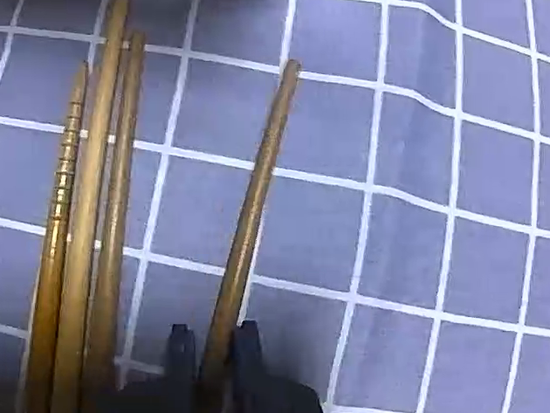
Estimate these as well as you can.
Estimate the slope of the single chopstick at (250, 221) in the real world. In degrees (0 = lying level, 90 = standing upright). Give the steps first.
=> Ends: upper (291, 59); lower (207, 383)
Axis, lower to upper (right, down, forward): [0.24, -0.95, 0.18]
Up: [0.08, -0.16, -0.98]
Result: 0 degrees
